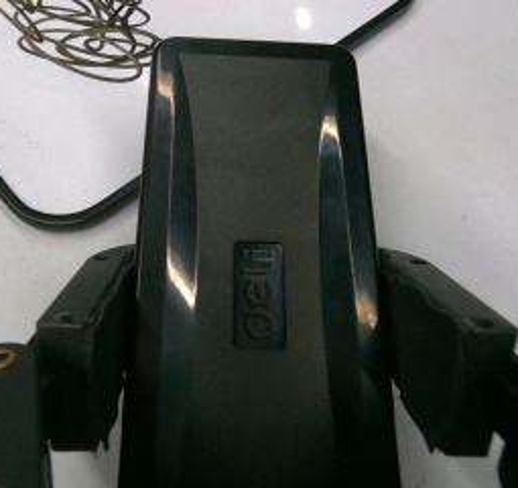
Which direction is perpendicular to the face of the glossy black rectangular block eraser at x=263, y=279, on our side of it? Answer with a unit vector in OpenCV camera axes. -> (0.10, -0.27, -0.96)
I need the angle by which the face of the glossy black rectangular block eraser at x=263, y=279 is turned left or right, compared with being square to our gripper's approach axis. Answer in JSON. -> {"direction": "left", "degrees": 1}
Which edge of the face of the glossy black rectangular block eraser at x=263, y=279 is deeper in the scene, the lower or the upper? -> The upper edge
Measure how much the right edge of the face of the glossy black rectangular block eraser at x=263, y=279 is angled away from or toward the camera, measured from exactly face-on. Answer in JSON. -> {"direction": "away", "degrees": 6}
